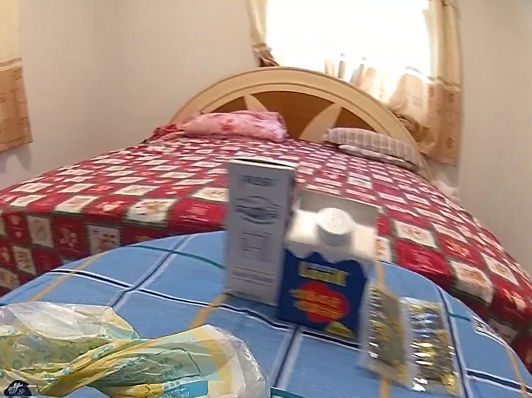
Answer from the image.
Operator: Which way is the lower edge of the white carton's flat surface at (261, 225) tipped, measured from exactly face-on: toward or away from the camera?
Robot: Away from the camera.
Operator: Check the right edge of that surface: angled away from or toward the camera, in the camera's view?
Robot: Toward the camera.
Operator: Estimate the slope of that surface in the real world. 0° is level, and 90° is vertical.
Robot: 88 degrees.
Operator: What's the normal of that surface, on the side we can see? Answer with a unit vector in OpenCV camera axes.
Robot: [-0.25, 0.19, -0.95]
